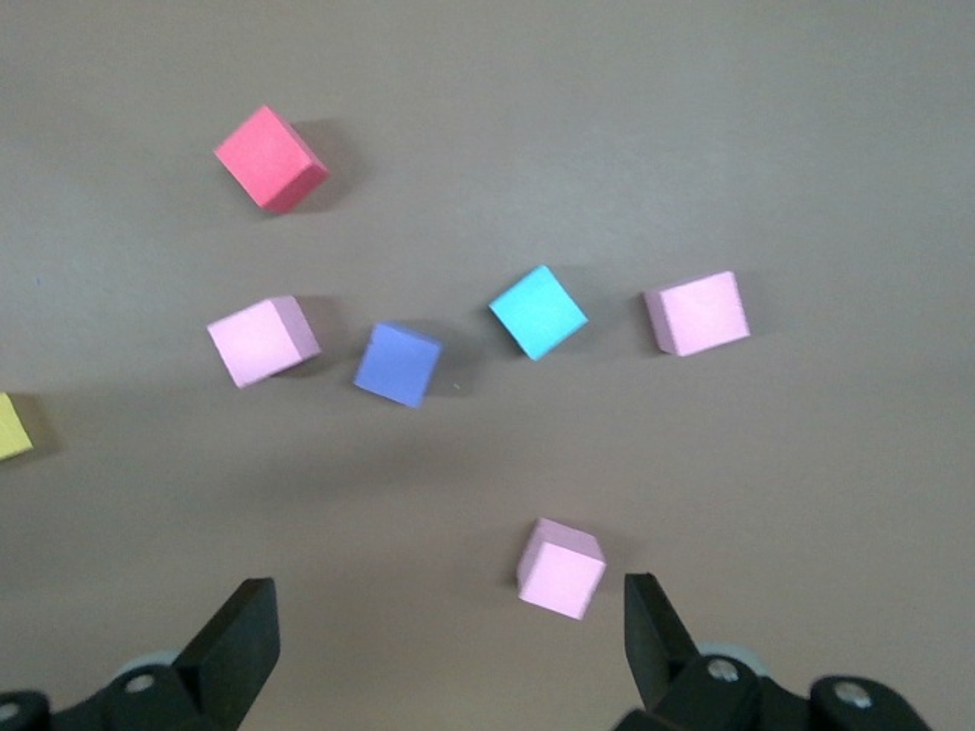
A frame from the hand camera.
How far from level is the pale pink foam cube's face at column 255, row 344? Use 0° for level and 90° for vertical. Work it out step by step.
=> Normal (right, down, forward): (-0.02, 0.13, -0.99)
Up: (-0.01, 0.14, -0.99)
Result: 1 degree
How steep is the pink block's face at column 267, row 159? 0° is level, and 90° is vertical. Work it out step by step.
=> Normal (right, down, forward): (-0.05, 0.14, -0.99)
Up: (-0.01, 0.14, -0.99)
Result: 2 degrees
